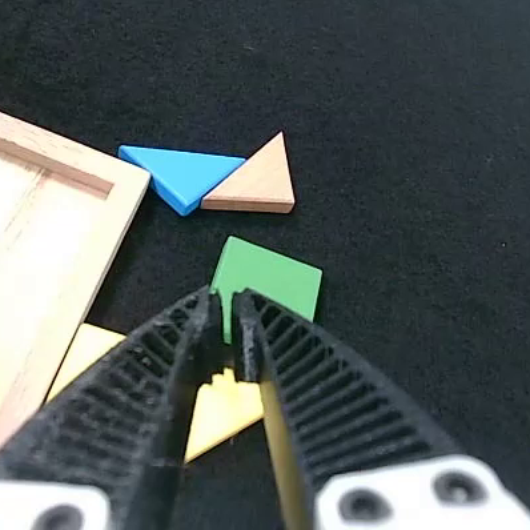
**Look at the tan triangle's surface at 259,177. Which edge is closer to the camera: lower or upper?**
the lower edge

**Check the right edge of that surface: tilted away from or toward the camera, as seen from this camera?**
away from the camera

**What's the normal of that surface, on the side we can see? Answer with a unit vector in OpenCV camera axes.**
[0.28, -0.40, -0.87]

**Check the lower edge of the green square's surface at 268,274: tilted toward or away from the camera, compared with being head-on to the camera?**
toward the camera

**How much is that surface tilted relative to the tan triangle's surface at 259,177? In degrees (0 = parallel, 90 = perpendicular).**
1 degree

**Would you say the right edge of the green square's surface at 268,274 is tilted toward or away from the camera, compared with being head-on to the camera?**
away from the camera

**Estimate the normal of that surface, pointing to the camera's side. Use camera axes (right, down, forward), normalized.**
[0.29, -0.41, -0.87]

